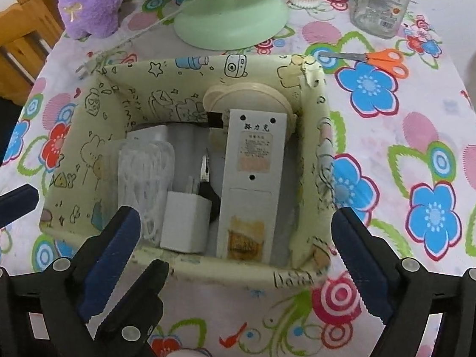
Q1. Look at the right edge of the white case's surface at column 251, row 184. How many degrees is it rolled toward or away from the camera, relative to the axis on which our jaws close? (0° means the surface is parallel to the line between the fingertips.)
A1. toward the camera by 9°

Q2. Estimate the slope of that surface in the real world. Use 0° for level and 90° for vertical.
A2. 23°

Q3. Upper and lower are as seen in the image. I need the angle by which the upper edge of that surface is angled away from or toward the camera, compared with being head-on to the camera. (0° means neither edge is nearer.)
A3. toward the camera by 6°

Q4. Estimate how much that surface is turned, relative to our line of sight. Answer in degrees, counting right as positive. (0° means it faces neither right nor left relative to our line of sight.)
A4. -5

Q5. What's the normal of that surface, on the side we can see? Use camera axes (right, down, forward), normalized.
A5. [-0.15, 0.07, -0.99]

